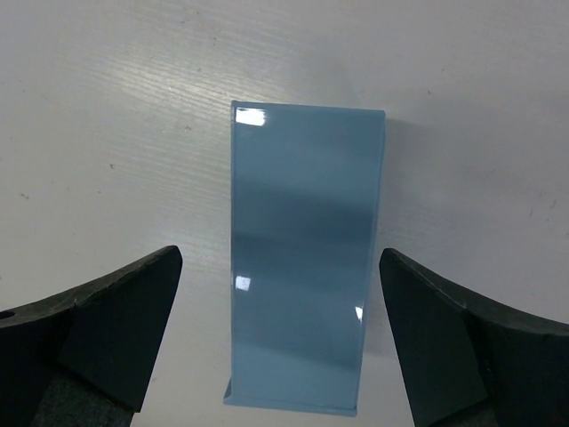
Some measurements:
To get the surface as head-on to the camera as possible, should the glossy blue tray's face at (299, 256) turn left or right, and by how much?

Turn it right by 4°

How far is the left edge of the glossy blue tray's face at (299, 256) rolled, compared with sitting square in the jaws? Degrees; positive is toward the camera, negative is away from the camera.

-4

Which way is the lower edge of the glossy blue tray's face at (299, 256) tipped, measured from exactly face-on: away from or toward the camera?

Away from the camera

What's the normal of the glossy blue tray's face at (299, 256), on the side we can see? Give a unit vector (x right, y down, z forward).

(-0.10, 0.25, -0.96)

